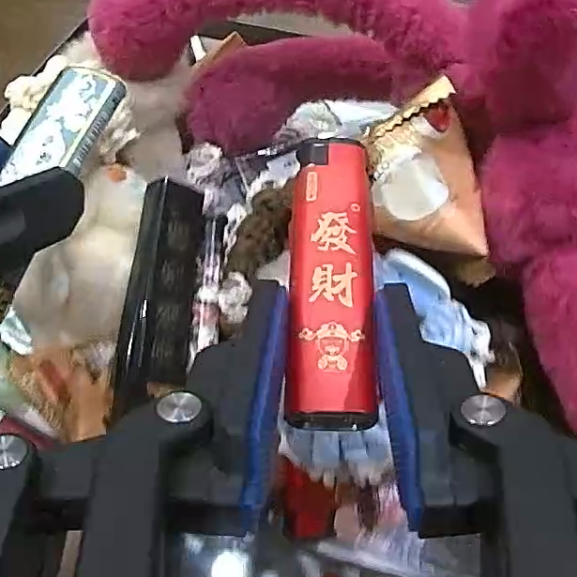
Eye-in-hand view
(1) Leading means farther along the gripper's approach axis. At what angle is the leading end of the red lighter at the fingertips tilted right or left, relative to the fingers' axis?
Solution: 1° left
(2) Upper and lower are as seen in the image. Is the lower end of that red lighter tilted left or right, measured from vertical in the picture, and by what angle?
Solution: 1° right
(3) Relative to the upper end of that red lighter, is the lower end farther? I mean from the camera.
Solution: no
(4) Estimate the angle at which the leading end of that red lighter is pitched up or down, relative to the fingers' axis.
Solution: 35° up
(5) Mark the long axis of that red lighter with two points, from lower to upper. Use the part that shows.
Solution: x=331, y=430 and x=328, y=140
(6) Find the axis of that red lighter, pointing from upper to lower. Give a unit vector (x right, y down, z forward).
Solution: x=-0.03, y=0.90, z=-0.43
